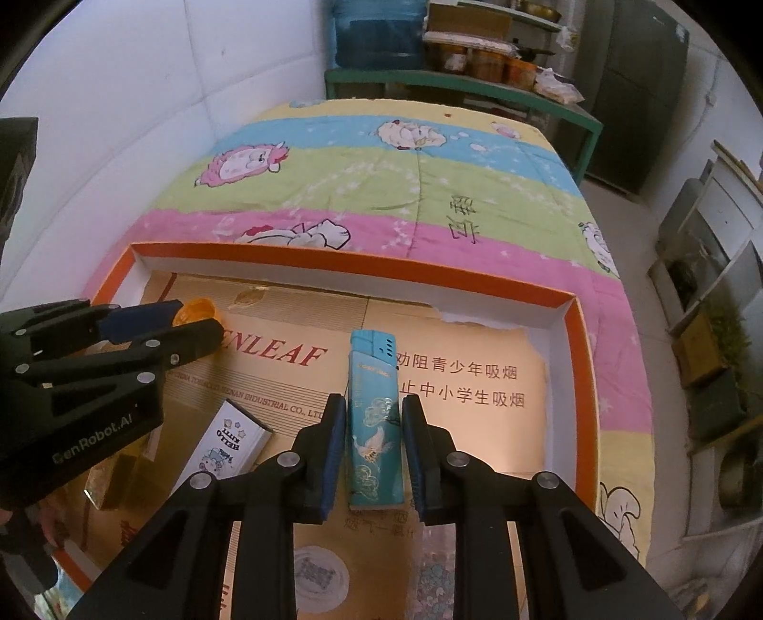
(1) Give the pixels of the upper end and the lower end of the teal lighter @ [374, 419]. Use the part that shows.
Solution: [371, 329] and [378, 509]
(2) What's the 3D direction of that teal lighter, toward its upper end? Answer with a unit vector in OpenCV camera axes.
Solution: (-0.05, -0.80, 0.59)
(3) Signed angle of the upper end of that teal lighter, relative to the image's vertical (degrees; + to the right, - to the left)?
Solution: -2
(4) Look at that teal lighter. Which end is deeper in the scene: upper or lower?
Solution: upper
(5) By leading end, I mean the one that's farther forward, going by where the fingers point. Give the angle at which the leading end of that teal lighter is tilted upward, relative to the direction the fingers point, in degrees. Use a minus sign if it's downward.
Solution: 42
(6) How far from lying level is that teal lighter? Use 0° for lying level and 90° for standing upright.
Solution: 1°
